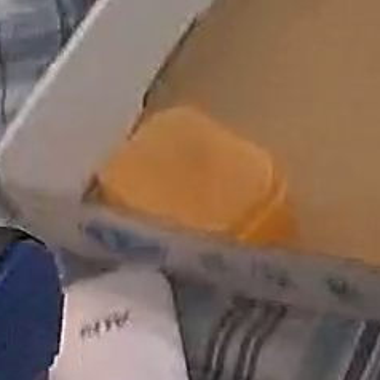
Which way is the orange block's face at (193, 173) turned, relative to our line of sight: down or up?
up
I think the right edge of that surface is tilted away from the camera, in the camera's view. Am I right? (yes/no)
no
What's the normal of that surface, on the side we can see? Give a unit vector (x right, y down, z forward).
(-0.35, -0.65, -0.67)
